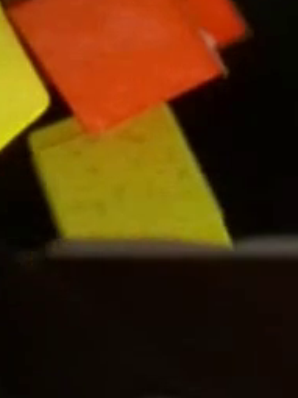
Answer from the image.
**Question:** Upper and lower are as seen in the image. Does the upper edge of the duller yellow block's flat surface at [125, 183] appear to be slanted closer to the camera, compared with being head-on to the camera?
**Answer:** no

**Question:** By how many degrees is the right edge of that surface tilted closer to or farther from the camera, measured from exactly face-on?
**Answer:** farther by 1°

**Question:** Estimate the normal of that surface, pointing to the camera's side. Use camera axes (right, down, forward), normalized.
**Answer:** x=0.04, y=-0.20, z=-0.98

